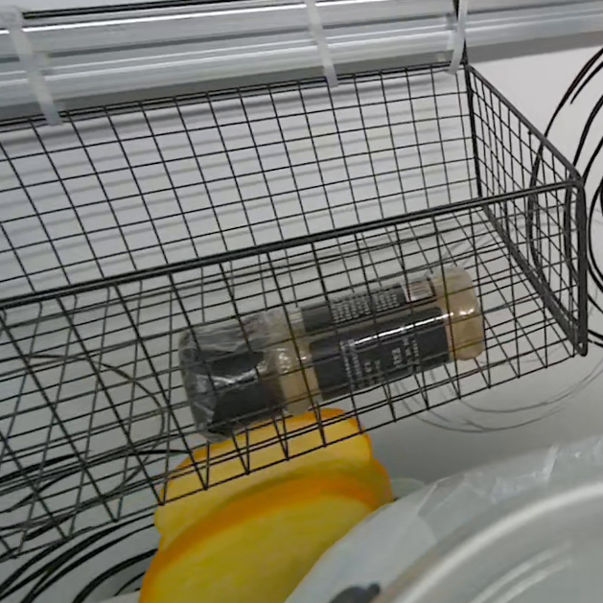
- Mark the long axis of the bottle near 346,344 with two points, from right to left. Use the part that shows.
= 479,307 and 184,388
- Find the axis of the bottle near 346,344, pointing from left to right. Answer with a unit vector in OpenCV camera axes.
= [0.97, -0.23, -0.01]
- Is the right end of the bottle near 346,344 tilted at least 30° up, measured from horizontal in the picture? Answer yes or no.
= No
